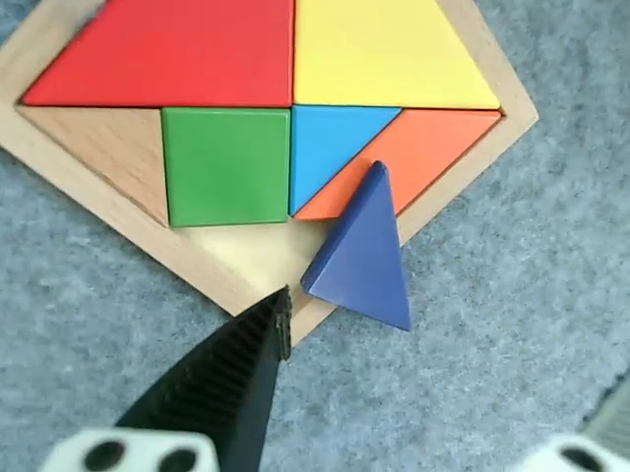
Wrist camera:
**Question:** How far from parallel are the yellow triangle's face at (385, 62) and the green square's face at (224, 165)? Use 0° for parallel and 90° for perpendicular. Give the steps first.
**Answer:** Normal (right, down, forward): [0.26, 0.37, -0.89]
Other normal: [0.25, 0.38, -0.89]
Result: 1°

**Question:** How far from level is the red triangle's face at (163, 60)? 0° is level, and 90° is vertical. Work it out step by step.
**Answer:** Normal (right, down, forward): [0.24, 0.36, -0.90]
Up: [0.25, 0.37, -0.90]
Result: 1°

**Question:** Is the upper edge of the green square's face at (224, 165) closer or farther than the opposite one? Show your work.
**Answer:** Normal (right, down, forward): [0.25, 0.38, -0.89]
Result: closer

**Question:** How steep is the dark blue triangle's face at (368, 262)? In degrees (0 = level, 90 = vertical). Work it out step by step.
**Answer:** Normal (right, down, forward): [0.25, 0.37, -0.89]
Up: [0.25, 0.37, -0.90]
Result: 1°

